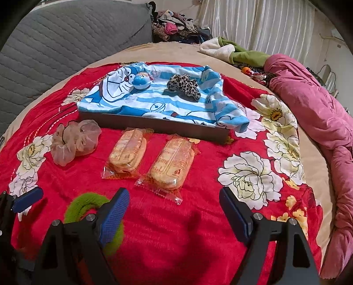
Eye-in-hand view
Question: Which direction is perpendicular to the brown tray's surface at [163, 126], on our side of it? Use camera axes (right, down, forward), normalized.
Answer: (-0.10, 0.61, -0.78)

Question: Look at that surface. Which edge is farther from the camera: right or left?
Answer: left

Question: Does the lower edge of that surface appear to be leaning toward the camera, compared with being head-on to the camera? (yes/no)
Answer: no

